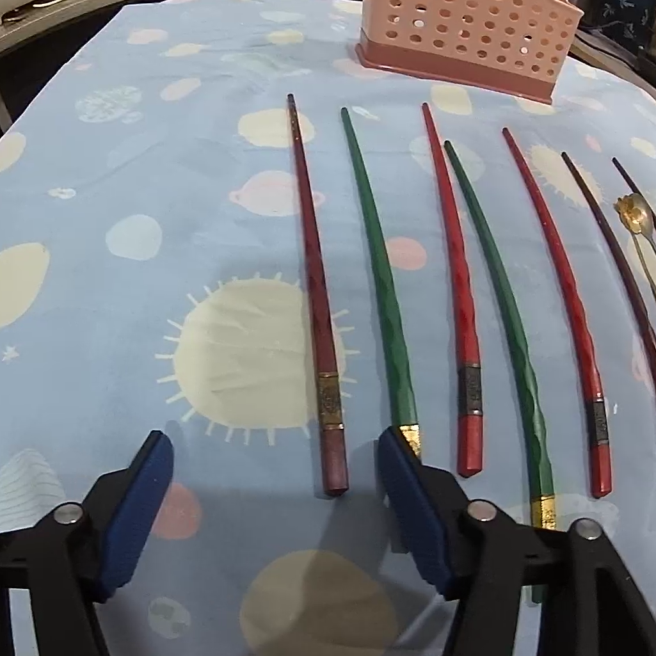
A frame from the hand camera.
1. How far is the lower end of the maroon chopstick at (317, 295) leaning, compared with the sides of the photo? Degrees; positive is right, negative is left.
7
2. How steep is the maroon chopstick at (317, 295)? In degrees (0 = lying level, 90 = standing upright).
0 deg
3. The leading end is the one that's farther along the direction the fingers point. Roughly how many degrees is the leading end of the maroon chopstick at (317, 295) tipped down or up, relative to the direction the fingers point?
45 deg up
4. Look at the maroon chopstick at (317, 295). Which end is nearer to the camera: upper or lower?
the lower end
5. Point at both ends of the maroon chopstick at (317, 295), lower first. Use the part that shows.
(335, 497) and (290, 94)
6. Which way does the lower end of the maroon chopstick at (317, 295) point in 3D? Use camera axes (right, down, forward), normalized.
(0.10, 0.87, -0.49)
